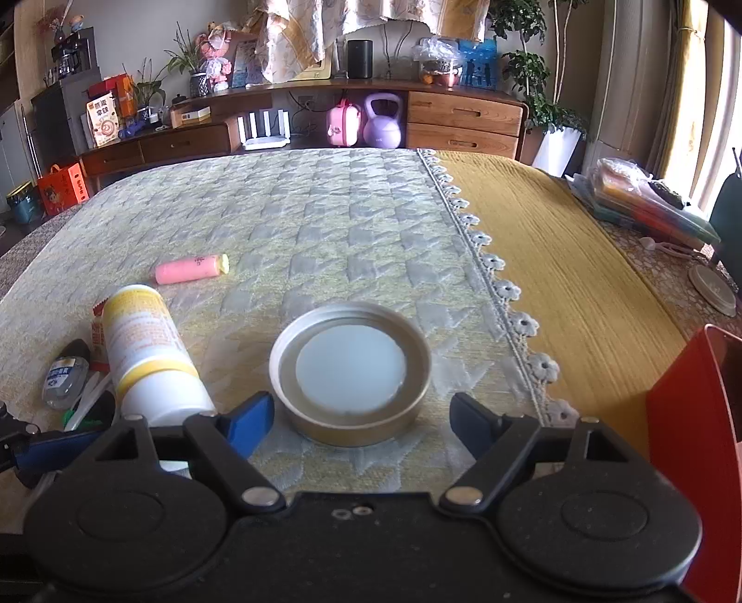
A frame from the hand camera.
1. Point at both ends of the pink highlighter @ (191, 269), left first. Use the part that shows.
(154, 276) and (228, 263)
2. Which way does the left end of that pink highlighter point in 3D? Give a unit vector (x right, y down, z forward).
x=-0.98, y=0.12, z=-0.16
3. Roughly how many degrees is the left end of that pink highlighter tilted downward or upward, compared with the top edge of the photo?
Down by 10 deg.
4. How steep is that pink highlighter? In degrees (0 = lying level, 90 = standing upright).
0 deg.
